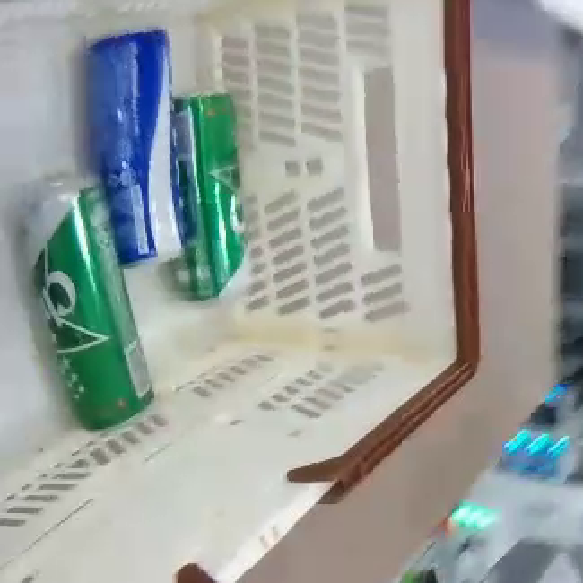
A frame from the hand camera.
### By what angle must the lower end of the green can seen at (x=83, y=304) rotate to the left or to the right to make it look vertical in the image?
Turn it 15° left

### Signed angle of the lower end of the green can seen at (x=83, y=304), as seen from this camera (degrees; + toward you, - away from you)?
-19

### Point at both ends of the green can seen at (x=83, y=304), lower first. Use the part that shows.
(x=121, y=424) and (x=56, y=181)

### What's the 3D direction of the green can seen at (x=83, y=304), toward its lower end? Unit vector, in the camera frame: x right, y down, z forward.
x=0.16, y=0.92, z=0.37

